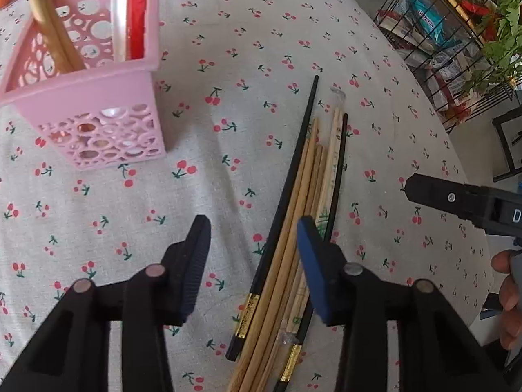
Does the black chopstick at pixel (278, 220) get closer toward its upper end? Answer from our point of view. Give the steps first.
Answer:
Ends: upper (317, 75); lower (229, 360)
Axis, lower to upper (right, down, forward): x=0.30, y=-0.90, z=0.31
Result: Nope.
